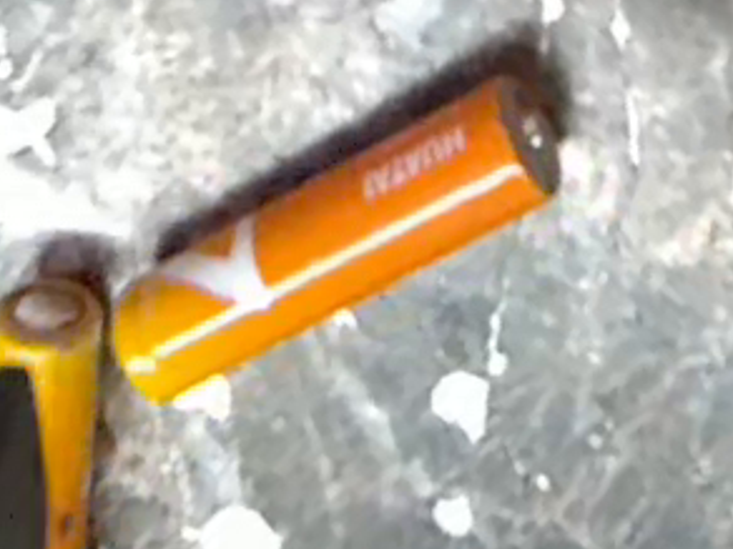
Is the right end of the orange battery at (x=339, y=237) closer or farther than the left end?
closer
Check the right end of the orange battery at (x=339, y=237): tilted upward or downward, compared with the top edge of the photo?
up
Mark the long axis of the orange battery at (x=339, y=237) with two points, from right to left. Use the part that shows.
(x=550, y=122) and (x=116, y=358)
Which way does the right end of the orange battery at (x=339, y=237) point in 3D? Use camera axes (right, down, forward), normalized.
x=0.80, y=-0.36, z=-0.48
